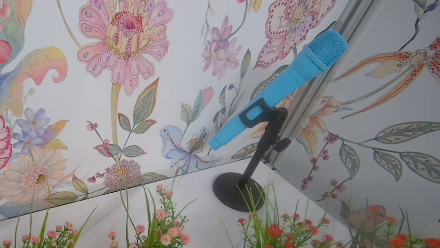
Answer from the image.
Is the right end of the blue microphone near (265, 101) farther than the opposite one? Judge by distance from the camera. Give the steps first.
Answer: Ends: right (341, 36); left (211, 148)
Axis, left to right (right, down, forward): (0.70, -0.63, -0.34)
Result: no
